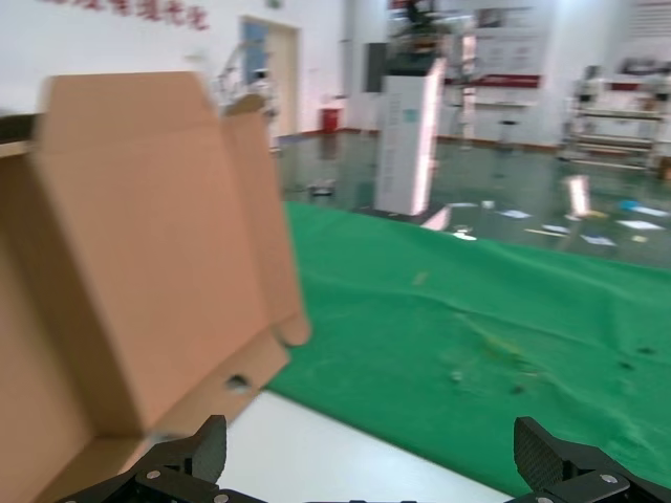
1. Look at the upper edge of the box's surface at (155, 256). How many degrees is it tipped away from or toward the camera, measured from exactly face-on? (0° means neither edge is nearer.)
Toward the camera by 3°
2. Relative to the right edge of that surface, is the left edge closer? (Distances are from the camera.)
Yes
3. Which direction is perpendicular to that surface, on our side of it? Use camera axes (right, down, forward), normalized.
[0.88, 0.03, -0.47]
